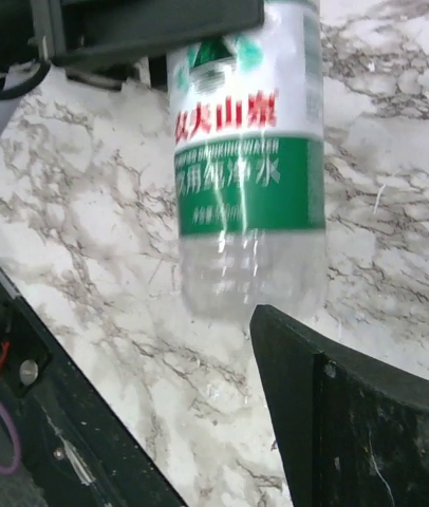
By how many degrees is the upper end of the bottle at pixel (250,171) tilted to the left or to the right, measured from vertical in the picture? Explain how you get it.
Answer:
Ends: upper (242,4); lower (257,321)
Result: 3° left
